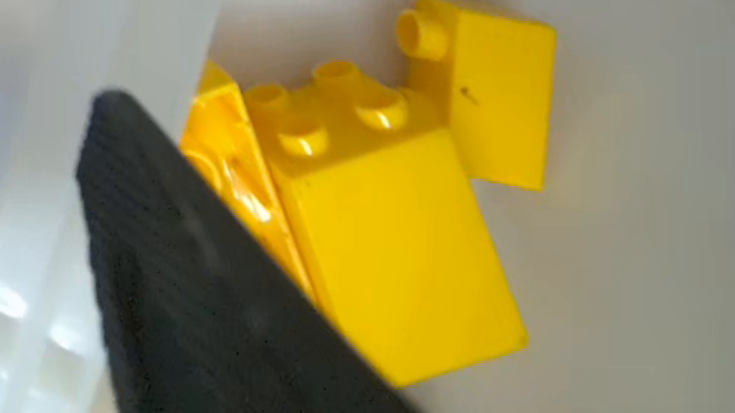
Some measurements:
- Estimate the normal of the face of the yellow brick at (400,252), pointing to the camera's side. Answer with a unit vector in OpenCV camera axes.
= [0.46, 0.40, -0.79]
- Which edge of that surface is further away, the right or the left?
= the right edge
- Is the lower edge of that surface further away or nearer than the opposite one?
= further away
